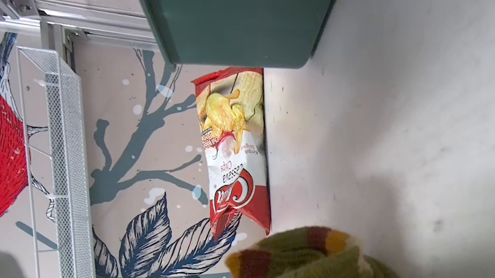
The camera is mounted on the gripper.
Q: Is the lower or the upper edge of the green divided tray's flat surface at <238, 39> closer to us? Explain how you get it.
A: Normal (right, down, forward): x=0.10, y=0.95, z=-0.29
Result: upper
